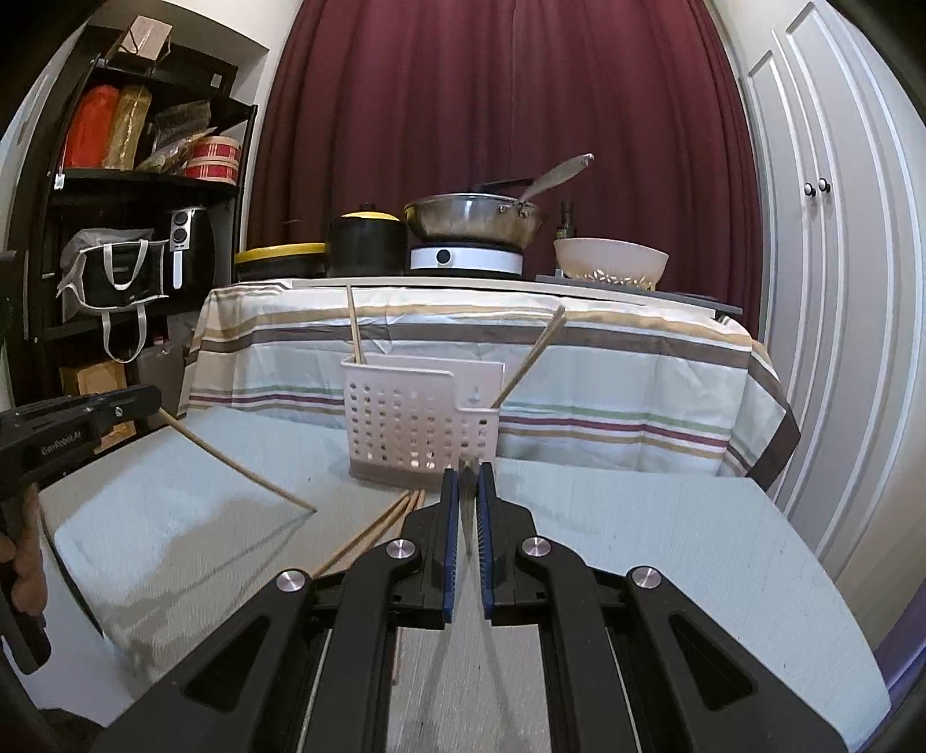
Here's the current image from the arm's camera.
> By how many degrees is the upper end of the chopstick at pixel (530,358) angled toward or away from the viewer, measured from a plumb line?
20 degrees toward
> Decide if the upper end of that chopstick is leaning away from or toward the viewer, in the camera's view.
Toward
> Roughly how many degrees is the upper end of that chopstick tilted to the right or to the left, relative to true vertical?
29 degrees right
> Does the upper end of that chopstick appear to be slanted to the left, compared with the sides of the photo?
No
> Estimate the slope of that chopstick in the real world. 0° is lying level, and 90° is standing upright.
57 degrees
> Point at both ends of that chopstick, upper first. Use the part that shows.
(566,308) and (493,409)
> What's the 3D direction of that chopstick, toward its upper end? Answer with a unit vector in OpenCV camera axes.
[0.42, -0.69, -0.59]
